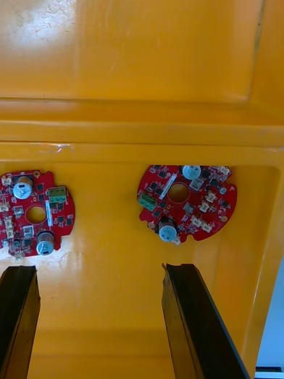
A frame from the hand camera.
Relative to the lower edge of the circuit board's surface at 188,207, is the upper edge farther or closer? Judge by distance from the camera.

closer

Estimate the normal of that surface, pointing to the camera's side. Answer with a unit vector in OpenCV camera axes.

(-0.01, 0.34, -0.94)

